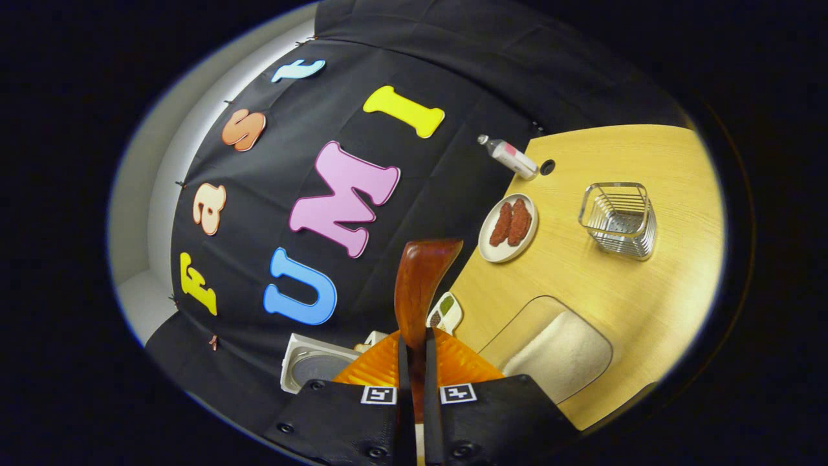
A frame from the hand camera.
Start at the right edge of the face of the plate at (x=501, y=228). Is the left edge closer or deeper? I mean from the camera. Deeper.
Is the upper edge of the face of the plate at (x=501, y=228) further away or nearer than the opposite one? Further away.
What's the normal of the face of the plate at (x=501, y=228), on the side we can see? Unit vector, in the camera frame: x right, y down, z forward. x=-0.91, y=-0.33, z=-0.25
